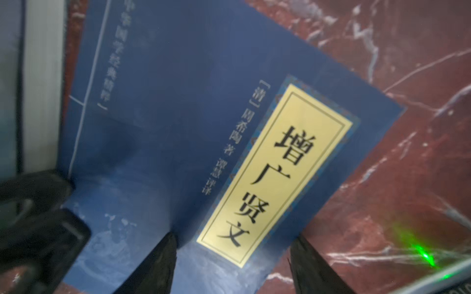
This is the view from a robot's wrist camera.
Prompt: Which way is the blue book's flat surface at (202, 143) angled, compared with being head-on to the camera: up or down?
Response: down

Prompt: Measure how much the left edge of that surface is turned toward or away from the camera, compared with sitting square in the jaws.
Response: 4° away from the camera

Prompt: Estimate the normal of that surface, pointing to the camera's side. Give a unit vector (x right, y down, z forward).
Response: (-0.06, 0.28, -0.96)

